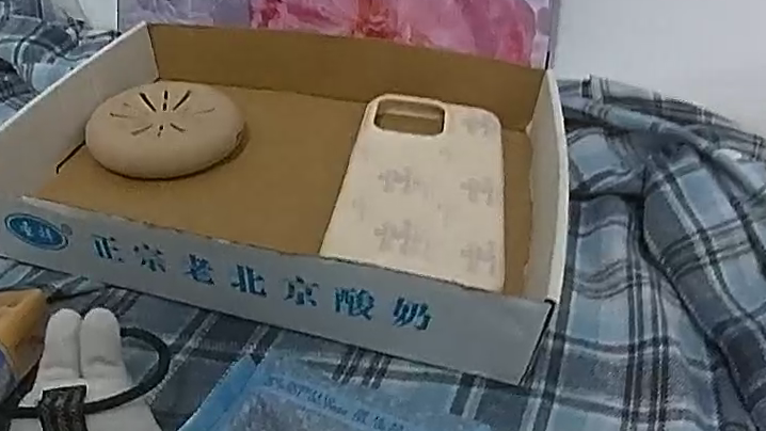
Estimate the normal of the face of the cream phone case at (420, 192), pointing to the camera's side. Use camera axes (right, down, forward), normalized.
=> x=0.06, y=-0.80, z=-0.60
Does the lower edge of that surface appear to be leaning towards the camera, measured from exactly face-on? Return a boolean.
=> true
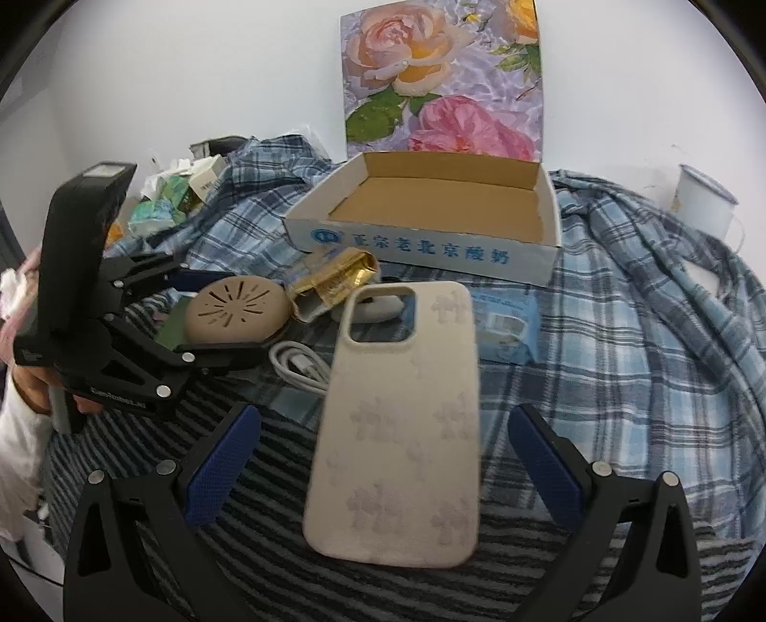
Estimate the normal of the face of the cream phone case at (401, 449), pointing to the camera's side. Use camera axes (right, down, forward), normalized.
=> x=-0.16, y=-0.61, z=-0.78
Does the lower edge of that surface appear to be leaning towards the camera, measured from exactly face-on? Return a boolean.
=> true
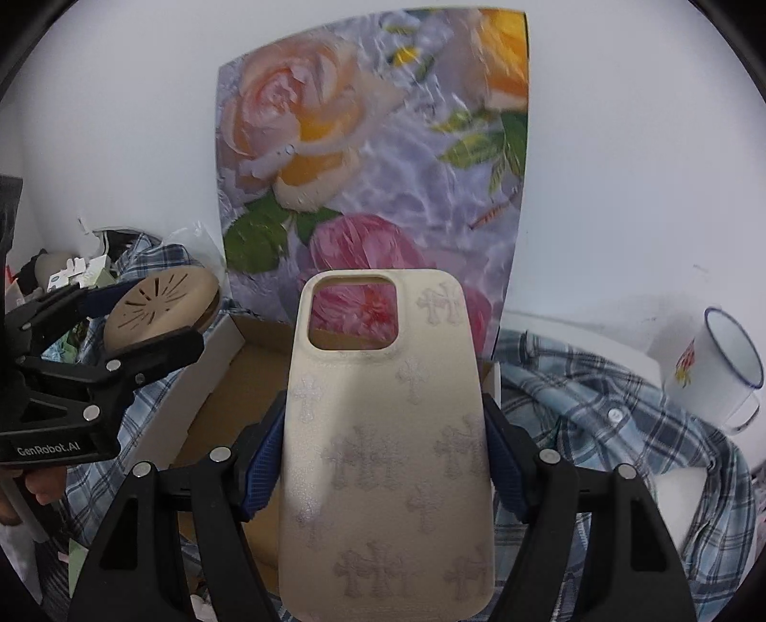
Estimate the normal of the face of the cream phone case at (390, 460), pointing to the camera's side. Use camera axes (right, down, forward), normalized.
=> x=0.01, y=-0.60, z=-0.80
